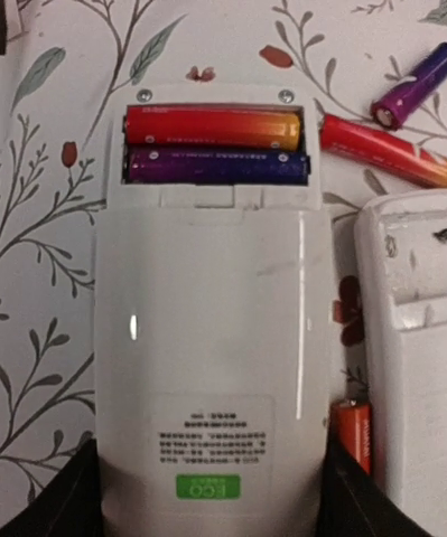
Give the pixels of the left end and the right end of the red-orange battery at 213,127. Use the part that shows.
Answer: 125,125 and 300,133
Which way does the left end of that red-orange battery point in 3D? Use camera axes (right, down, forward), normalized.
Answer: [-1.00, -0.04, -0.05]
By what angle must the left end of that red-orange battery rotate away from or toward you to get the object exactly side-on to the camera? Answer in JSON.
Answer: {"turn": "away", "degrees": 1}
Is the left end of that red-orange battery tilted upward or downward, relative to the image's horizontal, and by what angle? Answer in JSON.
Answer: {"direction": "up", "degrees": 3}
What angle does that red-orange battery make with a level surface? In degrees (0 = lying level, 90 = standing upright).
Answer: 3 deg
